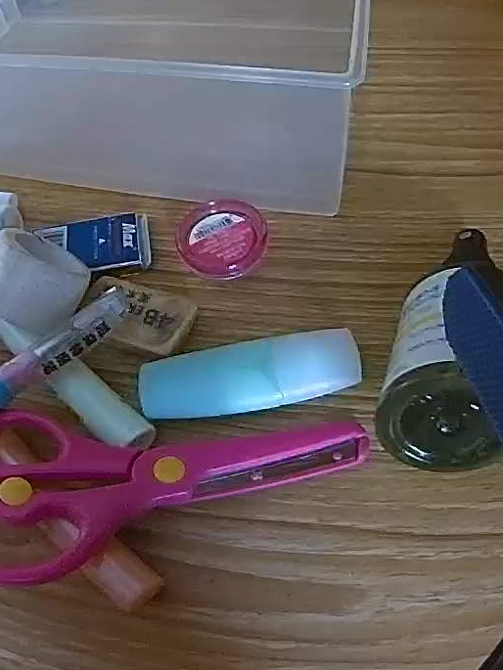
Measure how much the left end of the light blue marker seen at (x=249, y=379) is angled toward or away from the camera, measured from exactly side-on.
3 deg away
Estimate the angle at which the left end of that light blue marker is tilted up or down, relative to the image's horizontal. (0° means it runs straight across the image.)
10 deg down
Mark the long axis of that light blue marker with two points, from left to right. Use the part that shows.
(x=137, y=396) and (x=360, y=356)
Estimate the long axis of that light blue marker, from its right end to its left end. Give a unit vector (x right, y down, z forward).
x=-0.98, y=0.18, z=0.04
